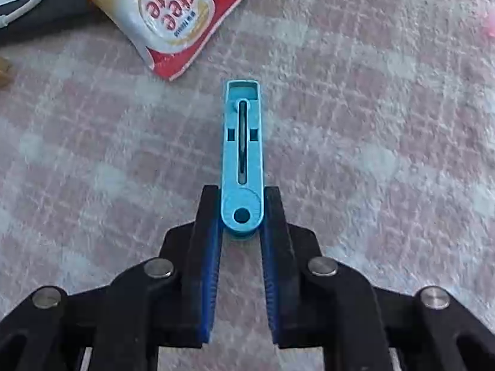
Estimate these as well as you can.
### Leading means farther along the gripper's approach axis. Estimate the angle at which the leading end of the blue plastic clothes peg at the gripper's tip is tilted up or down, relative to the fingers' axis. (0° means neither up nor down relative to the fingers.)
up by 41 degrees

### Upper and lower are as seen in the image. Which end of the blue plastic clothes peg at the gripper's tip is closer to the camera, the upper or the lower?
the lower end

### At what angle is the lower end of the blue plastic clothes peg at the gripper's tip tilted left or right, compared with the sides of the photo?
left by 1 degree

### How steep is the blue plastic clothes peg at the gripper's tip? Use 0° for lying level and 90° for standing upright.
16 degrees

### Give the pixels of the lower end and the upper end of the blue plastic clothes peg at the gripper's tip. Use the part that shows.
x=241, y=236 and x=243, y=79

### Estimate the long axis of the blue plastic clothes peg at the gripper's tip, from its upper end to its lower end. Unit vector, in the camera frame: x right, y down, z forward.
[-0.01, 0.93, -0.36]

